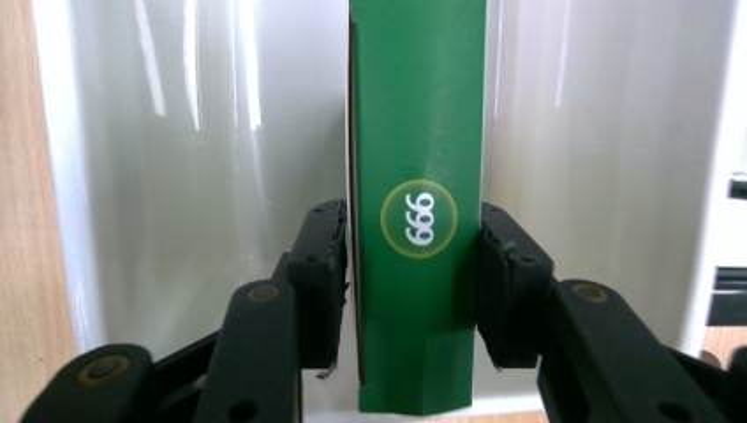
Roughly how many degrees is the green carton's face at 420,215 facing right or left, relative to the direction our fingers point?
3 degrees right.
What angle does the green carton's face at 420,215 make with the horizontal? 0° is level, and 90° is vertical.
4 degrees.
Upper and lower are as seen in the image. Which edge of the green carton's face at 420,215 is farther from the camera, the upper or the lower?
Lower.
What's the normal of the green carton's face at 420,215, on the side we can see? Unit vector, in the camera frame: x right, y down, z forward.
x=0.06, y=0.15, z=-0.99
